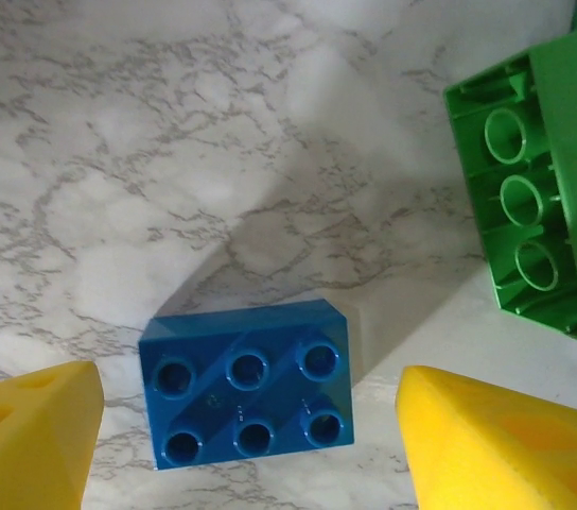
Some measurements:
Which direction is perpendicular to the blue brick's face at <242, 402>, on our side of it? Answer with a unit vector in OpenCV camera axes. (0.21, 0.12, -0.97)
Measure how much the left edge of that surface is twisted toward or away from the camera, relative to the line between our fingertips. 7° toward the camera
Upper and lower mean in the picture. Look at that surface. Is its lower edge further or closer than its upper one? Further
